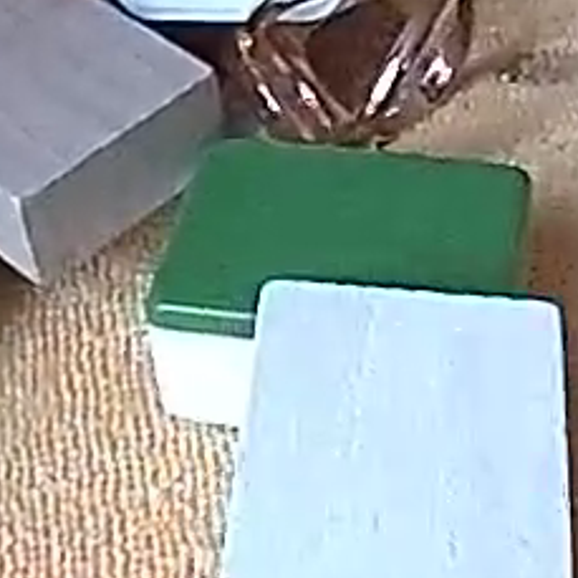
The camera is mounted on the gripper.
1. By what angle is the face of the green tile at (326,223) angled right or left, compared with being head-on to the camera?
1 deg left
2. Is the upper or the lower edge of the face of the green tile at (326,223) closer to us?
lower
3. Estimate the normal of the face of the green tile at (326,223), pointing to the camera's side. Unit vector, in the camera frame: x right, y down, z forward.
(-0.03, -0.67, -0.74)
